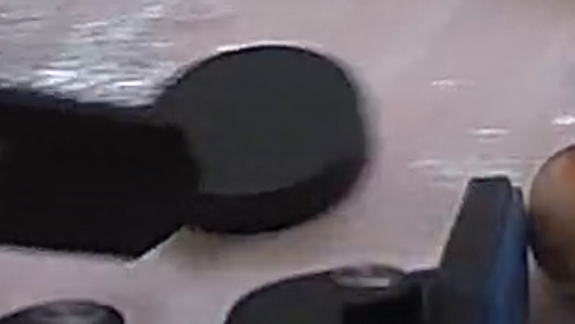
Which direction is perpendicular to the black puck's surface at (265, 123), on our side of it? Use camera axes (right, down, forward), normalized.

(-0.12, -0.73, -0.67)

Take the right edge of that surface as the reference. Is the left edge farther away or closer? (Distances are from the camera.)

Farther away

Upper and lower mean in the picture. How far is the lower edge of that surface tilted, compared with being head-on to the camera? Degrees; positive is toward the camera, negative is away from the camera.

49

